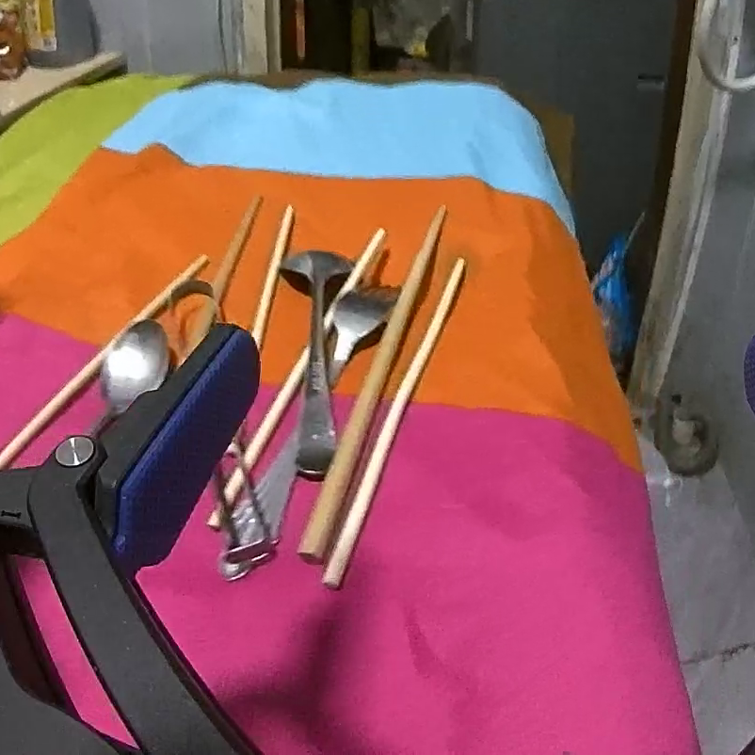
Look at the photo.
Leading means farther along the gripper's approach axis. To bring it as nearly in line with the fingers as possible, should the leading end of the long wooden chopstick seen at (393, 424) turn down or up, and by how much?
Turn it 7 degrees down

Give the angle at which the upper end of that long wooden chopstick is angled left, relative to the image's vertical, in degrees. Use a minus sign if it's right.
-23

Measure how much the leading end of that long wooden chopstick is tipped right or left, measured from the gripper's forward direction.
10 degrees right

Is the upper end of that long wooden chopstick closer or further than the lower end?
Further

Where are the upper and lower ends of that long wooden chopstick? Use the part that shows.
(462, 259) and (325, 585)

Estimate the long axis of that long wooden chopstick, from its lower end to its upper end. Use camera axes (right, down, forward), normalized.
(0.33, -0.66, 0.67)

